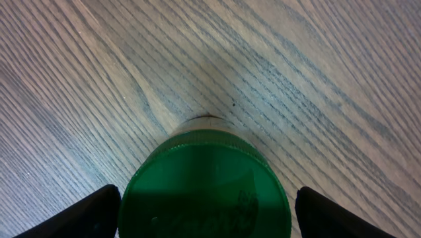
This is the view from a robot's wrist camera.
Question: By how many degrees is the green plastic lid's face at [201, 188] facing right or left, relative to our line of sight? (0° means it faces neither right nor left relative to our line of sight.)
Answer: 0°

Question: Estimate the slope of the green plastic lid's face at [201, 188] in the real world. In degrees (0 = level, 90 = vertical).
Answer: 4°

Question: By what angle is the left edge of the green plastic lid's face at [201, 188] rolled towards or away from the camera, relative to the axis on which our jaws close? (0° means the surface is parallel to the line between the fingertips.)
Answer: towards by 2°

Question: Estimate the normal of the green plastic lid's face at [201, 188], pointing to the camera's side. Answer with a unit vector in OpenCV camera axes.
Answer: (0.04, 0.06, -1.00)

